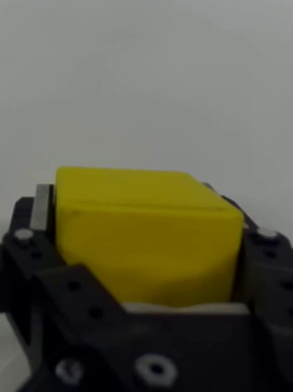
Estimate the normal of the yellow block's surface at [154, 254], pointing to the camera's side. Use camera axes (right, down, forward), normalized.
(0.19, 0.33, -0.93)
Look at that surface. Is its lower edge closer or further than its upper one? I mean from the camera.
Further.
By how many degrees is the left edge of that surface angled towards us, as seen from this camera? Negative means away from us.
13
